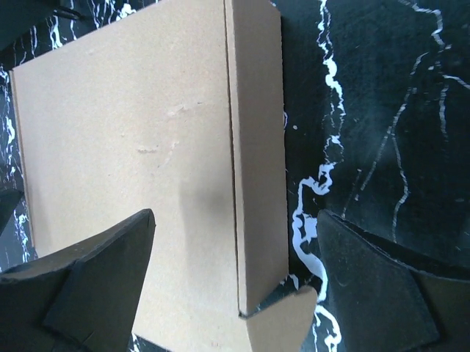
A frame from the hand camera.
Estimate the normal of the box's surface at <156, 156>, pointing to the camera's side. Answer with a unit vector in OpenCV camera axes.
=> [-0.54, 0.11, -0.83]
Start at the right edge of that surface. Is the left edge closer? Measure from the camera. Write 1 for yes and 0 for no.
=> 0
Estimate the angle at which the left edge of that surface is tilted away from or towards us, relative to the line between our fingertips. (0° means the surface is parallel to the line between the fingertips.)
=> Away by 32°.
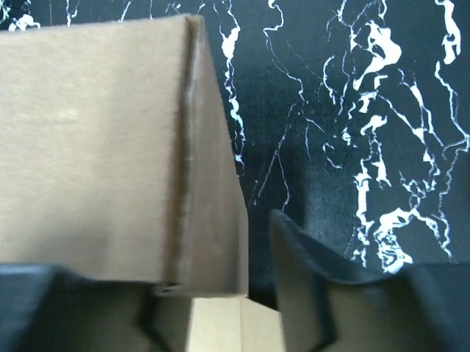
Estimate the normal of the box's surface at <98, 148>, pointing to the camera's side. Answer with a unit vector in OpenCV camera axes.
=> [-0.05, -0.20, -0.98]
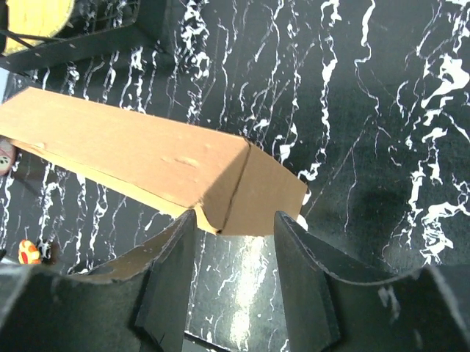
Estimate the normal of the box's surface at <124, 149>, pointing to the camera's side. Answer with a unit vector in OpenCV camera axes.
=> [-0.17, -0.66, -0.73]
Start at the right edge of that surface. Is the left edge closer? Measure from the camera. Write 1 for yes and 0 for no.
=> 0
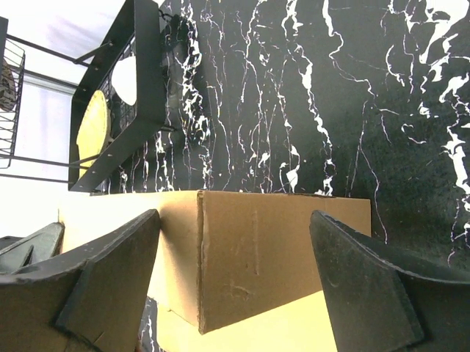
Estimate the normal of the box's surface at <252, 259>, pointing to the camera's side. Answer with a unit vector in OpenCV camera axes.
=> [0.67, -0.06, -0.74]
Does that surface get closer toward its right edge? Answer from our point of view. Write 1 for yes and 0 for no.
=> 0
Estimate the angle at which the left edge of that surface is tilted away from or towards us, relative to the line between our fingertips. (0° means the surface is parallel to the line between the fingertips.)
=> Towards by 43°.
